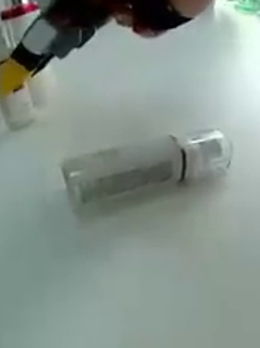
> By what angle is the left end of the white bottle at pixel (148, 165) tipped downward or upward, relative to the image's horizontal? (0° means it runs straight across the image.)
12 degrees downward
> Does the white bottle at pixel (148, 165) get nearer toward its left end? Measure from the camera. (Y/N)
Y
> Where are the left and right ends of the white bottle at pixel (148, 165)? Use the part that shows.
(65, 185) and (232, 150)
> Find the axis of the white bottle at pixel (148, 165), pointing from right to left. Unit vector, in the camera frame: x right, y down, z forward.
x=-0.95, y=0.22, z=-0.20
